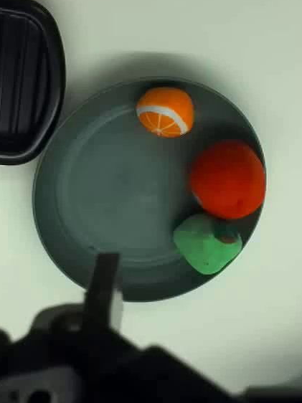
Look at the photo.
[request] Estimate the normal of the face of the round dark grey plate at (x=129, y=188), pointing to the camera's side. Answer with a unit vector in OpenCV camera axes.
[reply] [0.23, 0.38, -0.90]
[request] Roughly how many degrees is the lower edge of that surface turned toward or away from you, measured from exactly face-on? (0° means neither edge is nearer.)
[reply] away by 21 degrees
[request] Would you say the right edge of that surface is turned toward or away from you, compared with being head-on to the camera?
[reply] away
